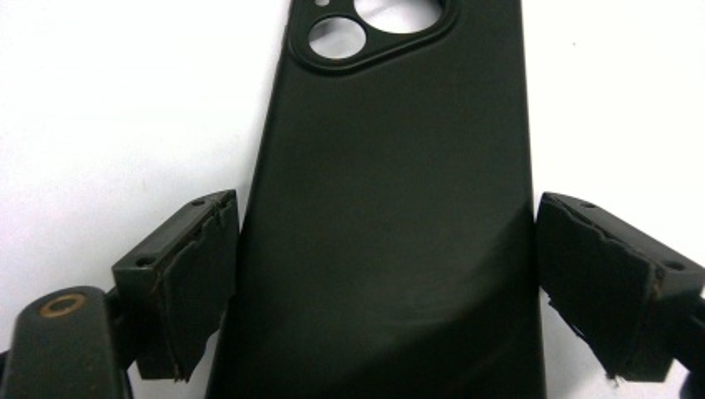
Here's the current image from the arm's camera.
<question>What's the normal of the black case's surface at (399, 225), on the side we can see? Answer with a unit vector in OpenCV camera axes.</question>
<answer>[-0.04, -0.30, -0.95]</answer>
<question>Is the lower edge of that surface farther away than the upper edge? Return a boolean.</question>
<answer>false</answer>
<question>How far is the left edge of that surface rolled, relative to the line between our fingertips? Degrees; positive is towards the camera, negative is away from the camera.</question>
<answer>-2</answer>
